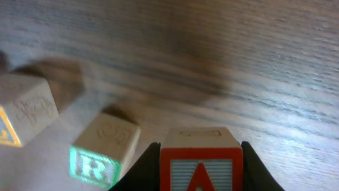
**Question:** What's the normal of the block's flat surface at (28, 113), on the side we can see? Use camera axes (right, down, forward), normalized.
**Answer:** x=0.98, y=0.12, z=-0.17

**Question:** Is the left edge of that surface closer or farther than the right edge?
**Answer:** Closer

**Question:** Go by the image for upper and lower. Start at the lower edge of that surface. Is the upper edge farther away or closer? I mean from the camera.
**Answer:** Closer

